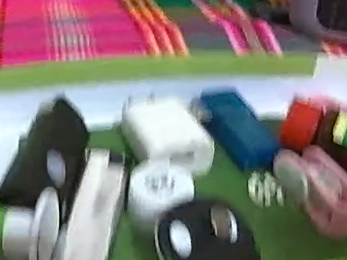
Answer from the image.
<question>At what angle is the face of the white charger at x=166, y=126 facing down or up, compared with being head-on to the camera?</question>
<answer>Up by 54°</answer>
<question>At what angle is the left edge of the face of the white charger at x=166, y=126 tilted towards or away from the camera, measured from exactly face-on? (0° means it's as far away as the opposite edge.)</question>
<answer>Towards the camera by 9°</answer>
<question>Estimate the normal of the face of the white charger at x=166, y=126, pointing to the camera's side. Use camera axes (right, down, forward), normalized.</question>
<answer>(0.10, -0.80, -0.59)</answer>
